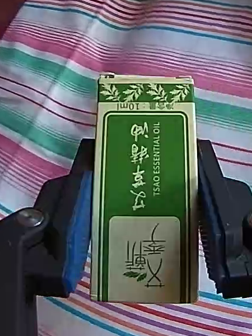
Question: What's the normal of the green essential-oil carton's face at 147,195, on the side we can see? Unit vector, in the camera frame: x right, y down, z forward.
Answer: (-0.09, -0.16, -0.98)

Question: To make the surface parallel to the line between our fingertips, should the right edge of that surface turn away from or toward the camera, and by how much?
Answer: Turn it away from the camera by 3°.

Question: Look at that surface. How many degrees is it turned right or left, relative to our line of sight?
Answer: Left by 2°.

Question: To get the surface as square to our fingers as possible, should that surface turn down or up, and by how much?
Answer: Turn it down by 42°.

